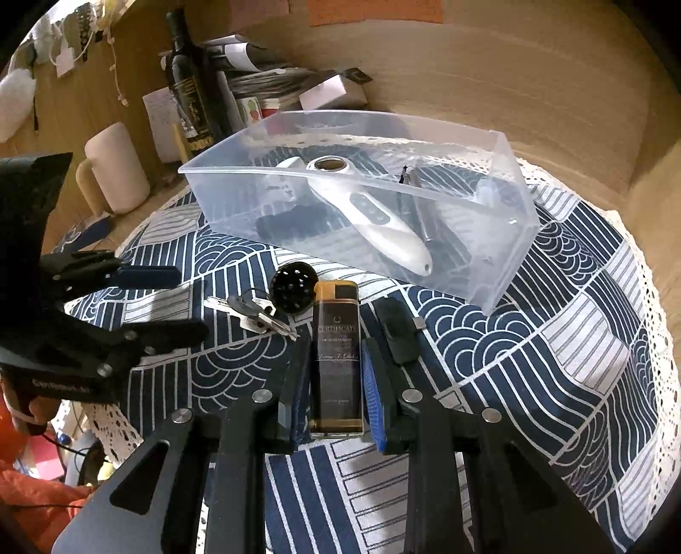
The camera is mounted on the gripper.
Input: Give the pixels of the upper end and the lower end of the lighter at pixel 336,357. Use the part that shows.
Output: 335,280 and 337,433
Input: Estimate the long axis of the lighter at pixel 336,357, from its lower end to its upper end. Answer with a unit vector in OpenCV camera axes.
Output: x=-0.02, y=-0.81, z=0.58
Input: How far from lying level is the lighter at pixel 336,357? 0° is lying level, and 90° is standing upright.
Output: 6°.
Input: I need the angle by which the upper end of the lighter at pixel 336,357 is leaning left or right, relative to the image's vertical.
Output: Left by 1°.
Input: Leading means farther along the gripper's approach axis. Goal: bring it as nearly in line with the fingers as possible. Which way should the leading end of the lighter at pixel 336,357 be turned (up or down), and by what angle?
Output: Turn it down by 41°.
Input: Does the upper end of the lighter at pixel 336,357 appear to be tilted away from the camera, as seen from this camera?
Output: Yes.
